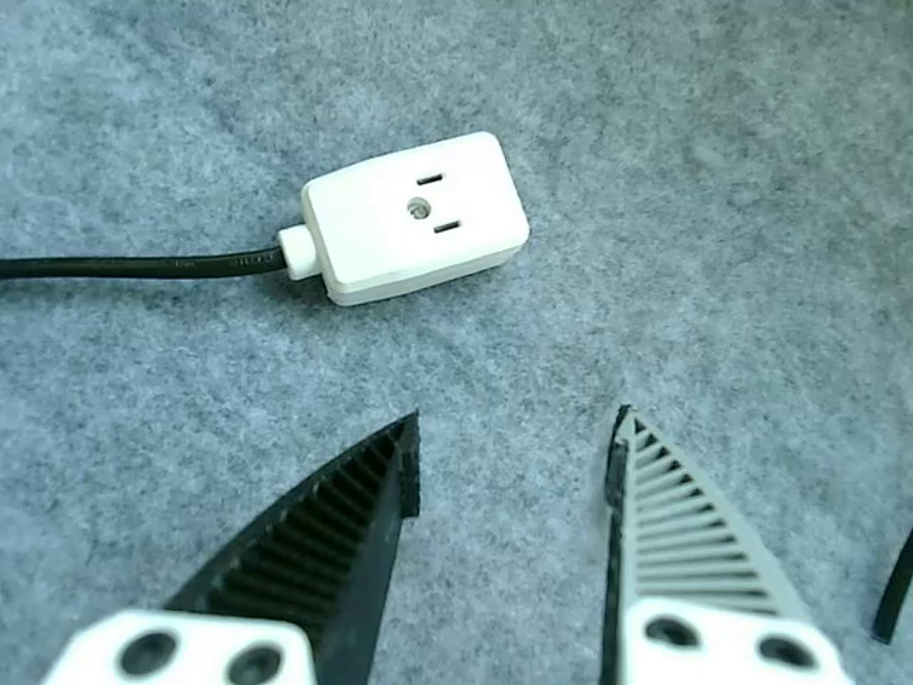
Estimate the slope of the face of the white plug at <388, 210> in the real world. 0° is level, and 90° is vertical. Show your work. Normal (right, down, forward): x=0.17, y=-0.18, z=-0.97
Up: x=0.21, y=-0.20, z=-0.96
Result: 2°
